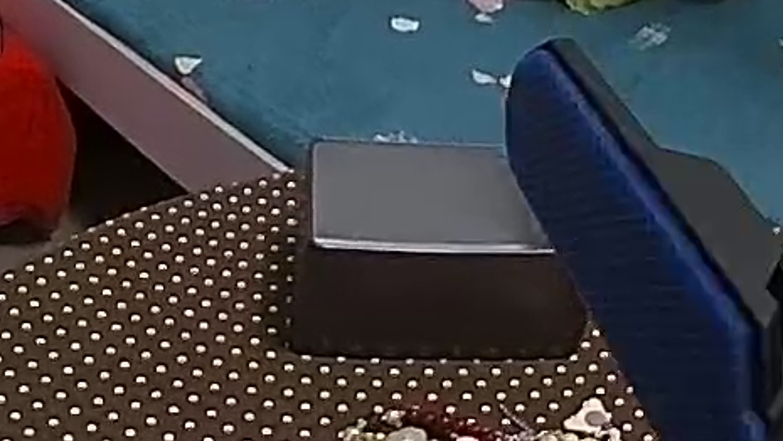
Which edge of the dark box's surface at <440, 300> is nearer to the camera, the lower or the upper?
The upper edge
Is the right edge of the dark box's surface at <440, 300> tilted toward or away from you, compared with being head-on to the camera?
Away from me
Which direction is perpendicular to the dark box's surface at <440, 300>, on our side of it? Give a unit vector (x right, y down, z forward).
[0.07, 0.59, -0.80]
